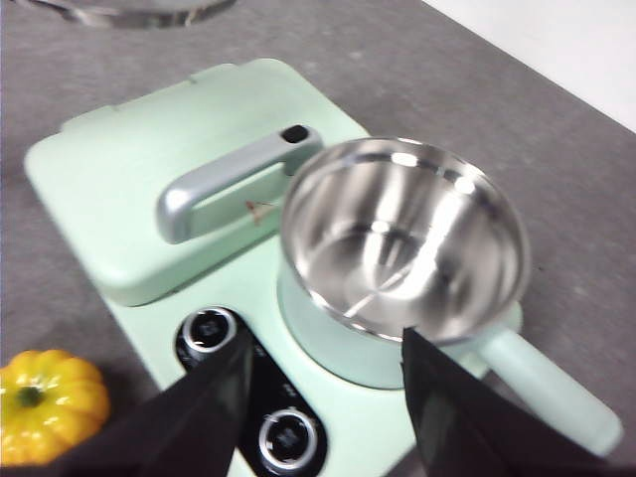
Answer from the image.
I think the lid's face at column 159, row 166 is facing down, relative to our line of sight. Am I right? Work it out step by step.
Normal (right, down, forward): (0.08, -0.56, -0.82)
Result: Nope

